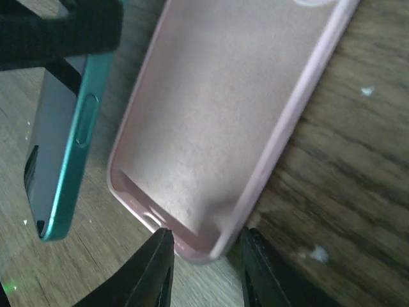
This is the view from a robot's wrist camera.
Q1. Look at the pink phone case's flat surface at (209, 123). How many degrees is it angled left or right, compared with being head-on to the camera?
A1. Left by 29 degrees

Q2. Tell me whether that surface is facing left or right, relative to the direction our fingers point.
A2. Left

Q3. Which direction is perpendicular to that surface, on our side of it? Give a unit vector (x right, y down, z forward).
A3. x=-0.50, y=-0.08, z=-0.86

